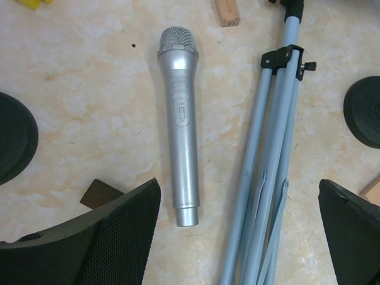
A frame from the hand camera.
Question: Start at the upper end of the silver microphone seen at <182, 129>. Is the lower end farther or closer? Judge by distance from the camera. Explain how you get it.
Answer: Ends: lower <187, 226>; upper <177, 26>
Axis, upper to lower (right, down, forward): x=0.05, y=0.99, z=-0.13
Result: closer

